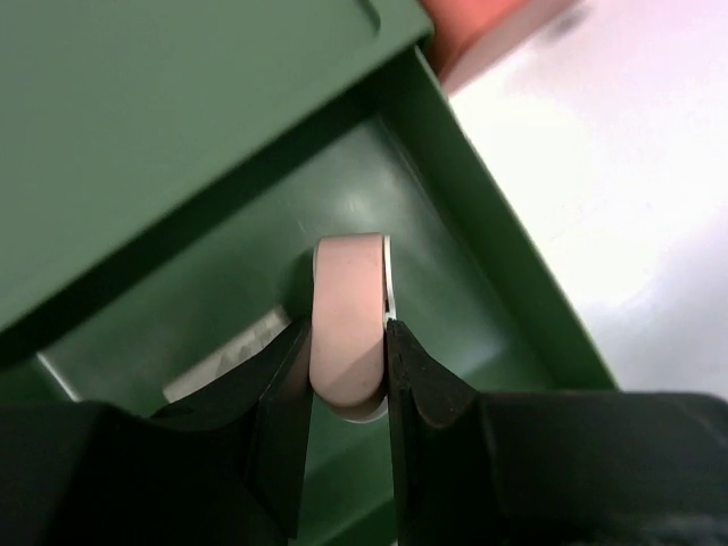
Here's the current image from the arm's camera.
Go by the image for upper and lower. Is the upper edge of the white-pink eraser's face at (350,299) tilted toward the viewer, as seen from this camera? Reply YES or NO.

NO

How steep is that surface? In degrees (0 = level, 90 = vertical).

33°

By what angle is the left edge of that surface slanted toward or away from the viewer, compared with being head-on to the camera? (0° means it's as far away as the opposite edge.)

7° away from the viewer

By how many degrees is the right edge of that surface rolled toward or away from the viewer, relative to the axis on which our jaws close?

4° toward the viewer

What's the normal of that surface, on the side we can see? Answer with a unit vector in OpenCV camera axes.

(-0.09, -0.49, -0.87)

